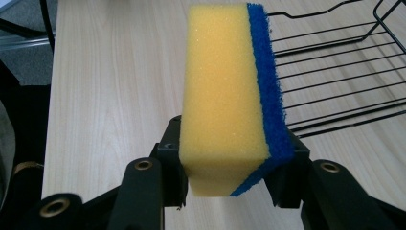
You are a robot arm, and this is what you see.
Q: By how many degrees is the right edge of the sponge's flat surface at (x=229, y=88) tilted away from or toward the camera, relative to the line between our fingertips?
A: 2 degrees toward
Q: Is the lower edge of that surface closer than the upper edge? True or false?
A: true
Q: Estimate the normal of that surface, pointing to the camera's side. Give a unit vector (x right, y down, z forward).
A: [-0.02, -0.37, -0.93]
